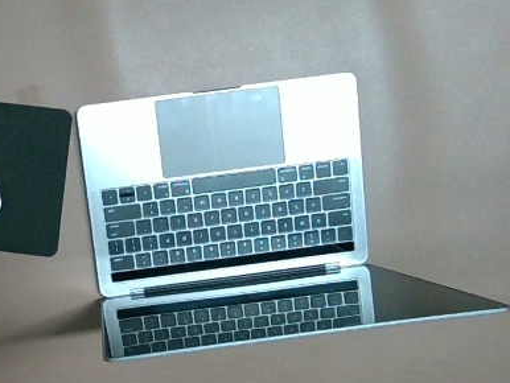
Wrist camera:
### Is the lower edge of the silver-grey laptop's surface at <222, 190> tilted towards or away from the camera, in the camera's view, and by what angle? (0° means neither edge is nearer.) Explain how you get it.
Normal (right, down, forward): [0.31, 0.06, -0.95]
Result: away from the camera by 4°

